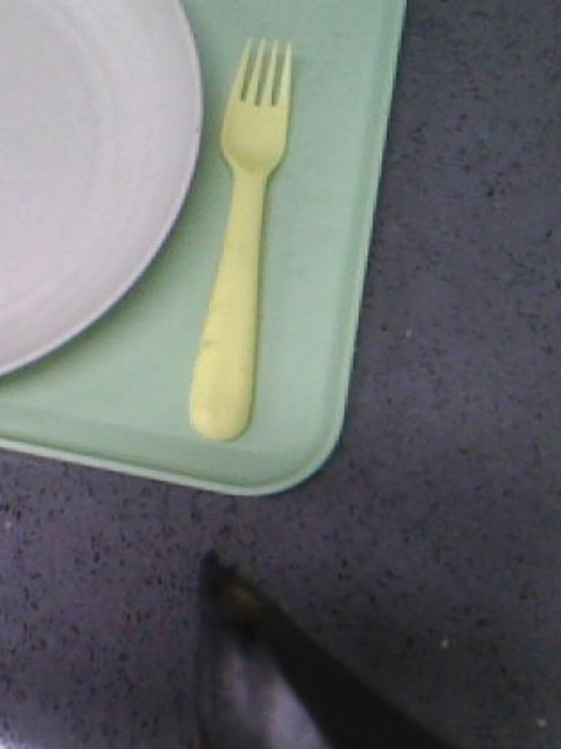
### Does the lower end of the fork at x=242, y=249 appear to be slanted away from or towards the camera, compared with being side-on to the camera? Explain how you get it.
Ends: lower x=217, y=439; upper x=269, y=40
Axis, upper to lower (right, down, forward): [-0.09, 0.93, -0.35]
Result: towards

